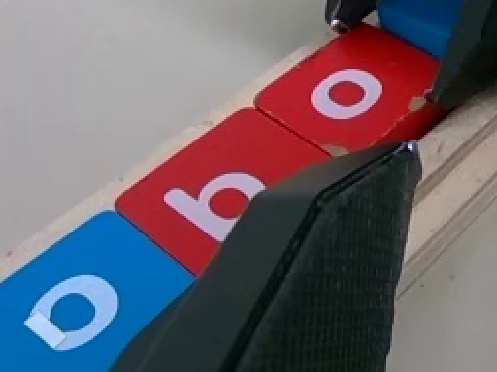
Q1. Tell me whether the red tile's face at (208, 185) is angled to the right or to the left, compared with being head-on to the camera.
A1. left

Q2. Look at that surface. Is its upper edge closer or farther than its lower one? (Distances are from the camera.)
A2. farther

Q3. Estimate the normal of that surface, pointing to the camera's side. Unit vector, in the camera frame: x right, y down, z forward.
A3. [-0.33, -0.62, -0.71]

